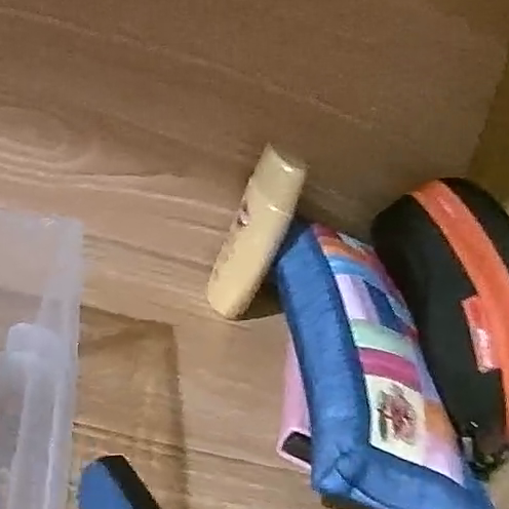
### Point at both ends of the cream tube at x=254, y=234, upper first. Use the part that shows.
x=287, y=154 and x=218, y=312

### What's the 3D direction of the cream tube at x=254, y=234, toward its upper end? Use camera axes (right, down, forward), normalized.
[0.40, -0.79, -0.46]

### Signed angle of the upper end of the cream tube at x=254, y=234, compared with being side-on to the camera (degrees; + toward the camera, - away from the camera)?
26

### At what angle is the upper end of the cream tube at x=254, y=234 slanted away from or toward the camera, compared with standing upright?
toward the camera by 2°

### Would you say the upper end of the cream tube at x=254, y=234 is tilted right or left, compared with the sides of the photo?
right

